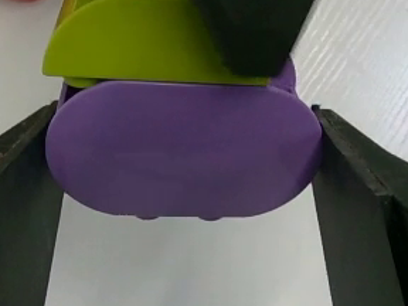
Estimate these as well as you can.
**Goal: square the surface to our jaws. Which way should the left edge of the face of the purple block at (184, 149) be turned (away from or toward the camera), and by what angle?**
Turn it away from the camera by 5°

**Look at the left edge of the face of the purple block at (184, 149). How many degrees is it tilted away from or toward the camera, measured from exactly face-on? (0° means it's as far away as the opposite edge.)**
Toward by 4°

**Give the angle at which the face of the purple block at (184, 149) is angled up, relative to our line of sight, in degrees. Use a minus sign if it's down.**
-39

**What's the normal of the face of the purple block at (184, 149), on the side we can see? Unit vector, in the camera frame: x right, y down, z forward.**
x=0.08, y=0.63, z=-0.77

